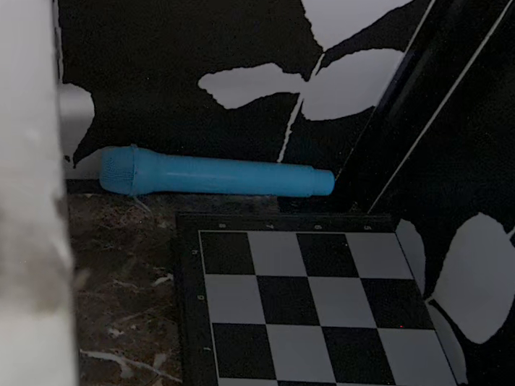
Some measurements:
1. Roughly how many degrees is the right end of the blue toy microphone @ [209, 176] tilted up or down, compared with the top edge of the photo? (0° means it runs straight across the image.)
4° down
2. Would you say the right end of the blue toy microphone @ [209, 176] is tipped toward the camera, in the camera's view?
no
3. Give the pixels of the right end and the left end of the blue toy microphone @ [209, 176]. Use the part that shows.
[334, 184] and [100, 169]
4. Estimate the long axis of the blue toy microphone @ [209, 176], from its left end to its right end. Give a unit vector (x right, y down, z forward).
[0.91, 0.06, 0.41]
